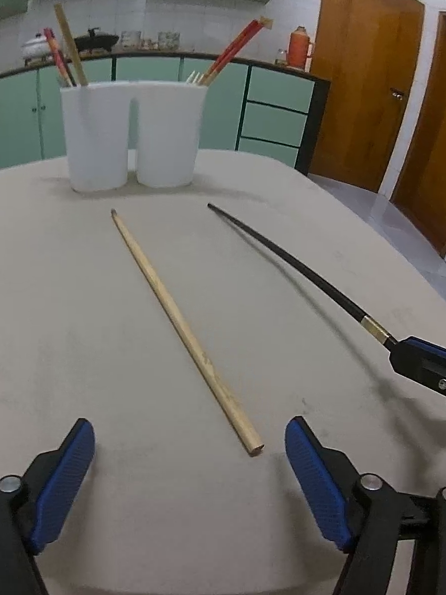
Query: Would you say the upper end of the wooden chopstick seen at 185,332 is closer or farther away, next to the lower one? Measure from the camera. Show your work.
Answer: Ends: upper 112,211; lower 258,454
Axis, lower to upper (right, down, forward): x=-0.49, y=-0.63, z=0.60
Result: farther away
